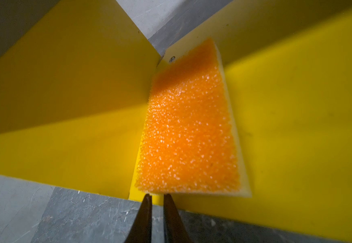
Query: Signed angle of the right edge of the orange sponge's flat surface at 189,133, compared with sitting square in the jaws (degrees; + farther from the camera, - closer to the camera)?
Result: -38
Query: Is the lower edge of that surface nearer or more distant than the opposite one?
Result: nearer
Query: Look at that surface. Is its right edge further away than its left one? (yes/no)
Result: no
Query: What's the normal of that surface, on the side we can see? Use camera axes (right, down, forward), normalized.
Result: (-0.51, -0.44, -0.74)
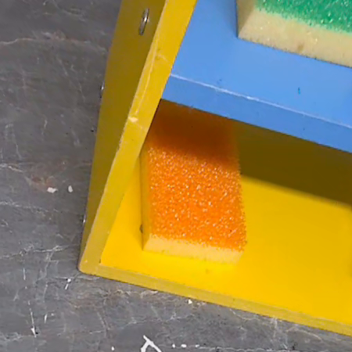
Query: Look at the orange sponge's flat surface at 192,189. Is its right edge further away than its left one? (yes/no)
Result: yes
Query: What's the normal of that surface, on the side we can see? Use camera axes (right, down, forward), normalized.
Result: (0.35, -0.66, -0.66)
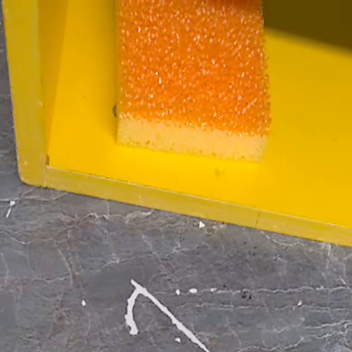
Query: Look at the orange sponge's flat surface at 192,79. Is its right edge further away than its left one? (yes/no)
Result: yes
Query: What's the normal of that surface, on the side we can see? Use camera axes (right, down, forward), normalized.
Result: (0.18, -0.64, -0.75)
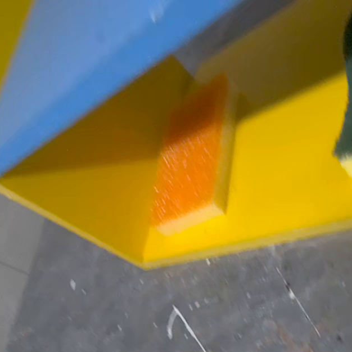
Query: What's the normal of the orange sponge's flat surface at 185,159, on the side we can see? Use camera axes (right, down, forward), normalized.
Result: (-0.69, -0.51, -0.51)
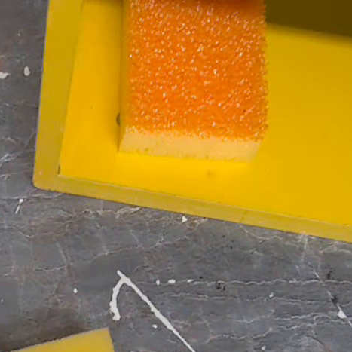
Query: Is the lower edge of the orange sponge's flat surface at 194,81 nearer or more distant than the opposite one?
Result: nearer
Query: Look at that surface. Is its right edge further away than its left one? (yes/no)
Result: yes
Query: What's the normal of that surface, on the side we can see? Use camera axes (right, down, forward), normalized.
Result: (0.30, -0.53, -0.79)
